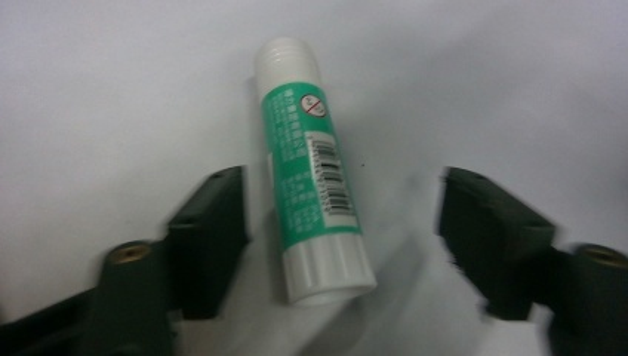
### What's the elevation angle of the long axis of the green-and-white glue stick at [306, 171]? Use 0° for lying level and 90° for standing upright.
1 deg

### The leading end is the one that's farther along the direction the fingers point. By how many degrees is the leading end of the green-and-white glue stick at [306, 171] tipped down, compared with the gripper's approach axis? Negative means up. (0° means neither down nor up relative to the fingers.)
-44

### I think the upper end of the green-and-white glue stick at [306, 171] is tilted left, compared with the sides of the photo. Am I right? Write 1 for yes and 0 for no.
1

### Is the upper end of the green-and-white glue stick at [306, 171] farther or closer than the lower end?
farther

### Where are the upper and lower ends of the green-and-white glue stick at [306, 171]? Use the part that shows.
[278, 38] and [333, 302]

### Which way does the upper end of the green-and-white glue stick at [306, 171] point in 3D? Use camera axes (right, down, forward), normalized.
x=-0.19, y=-0.86, z=0.47

